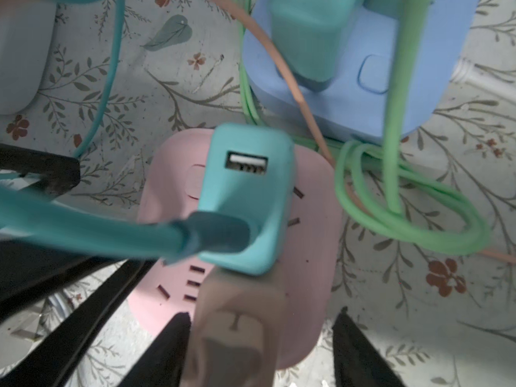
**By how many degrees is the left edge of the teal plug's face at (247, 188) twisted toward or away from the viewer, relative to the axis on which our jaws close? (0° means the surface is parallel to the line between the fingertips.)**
away by 7 degrees

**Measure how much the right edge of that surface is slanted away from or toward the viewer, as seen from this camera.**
toward by 10 degrees

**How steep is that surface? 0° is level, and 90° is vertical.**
1 degree

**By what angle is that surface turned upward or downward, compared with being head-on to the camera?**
up by 3 degrees

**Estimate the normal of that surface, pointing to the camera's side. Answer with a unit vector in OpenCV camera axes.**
(-0.14, -0.04, -0.99)

